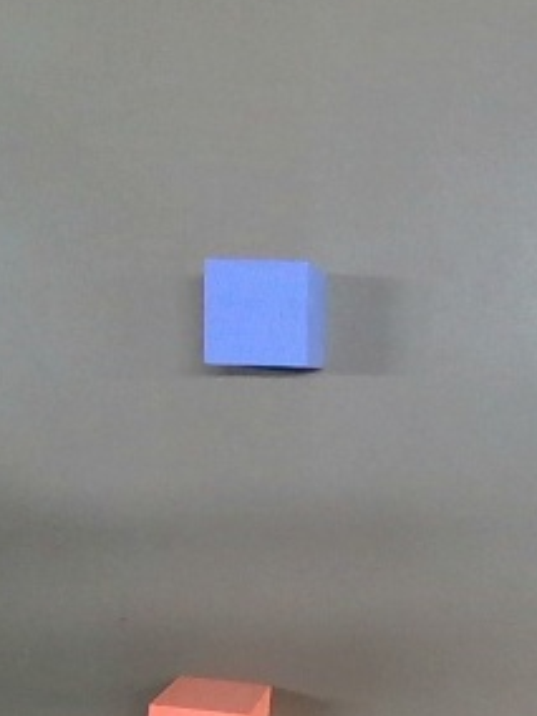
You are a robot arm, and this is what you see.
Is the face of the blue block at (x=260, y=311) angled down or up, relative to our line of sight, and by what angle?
Up by 3 degrees.
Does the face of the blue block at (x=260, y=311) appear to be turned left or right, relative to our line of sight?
Left.
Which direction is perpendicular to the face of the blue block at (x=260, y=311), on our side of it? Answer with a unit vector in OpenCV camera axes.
(-0.23, 0.00, -0.97)
